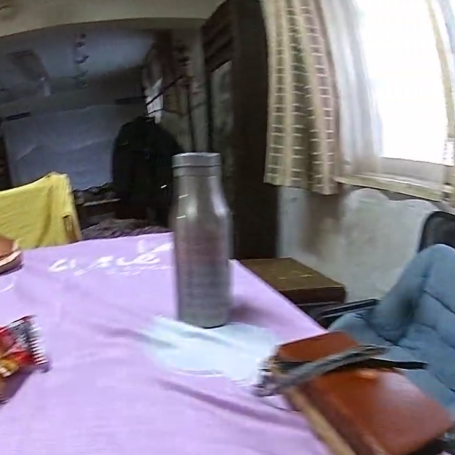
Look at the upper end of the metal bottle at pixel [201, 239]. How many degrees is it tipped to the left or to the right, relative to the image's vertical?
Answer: to the left by 3°
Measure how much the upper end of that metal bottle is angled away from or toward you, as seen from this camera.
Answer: toward me by 3°
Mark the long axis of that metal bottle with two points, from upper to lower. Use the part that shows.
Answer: [195, 153] and [203, 327]
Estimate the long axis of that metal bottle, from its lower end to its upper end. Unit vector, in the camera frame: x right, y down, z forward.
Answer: (-0.01, -1.00, -0.01)
